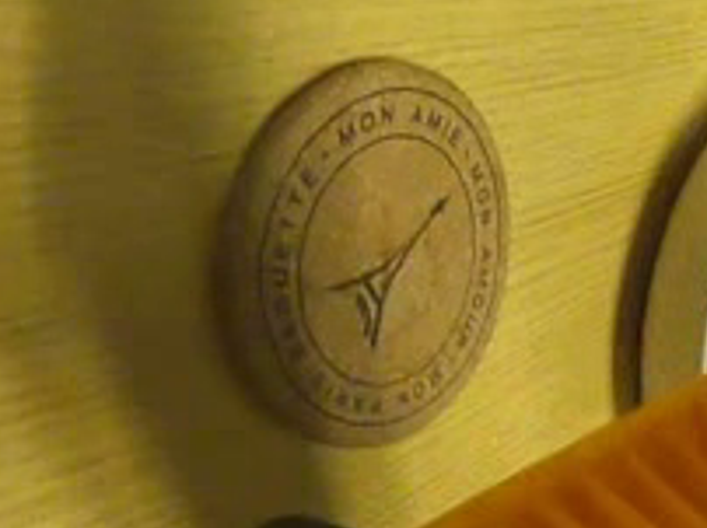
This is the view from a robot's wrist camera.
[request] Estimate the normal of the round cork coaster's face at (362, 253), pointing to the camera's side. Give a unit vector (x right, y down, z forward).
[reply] [0.75, 0.18, -0.63]
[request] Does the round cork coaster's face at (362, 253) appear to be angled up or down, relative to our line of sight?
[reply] Down.
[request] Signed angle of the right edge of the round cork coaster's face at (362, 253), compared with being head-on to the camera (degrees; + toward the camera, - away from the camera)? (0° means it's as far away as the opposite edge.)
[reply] -50
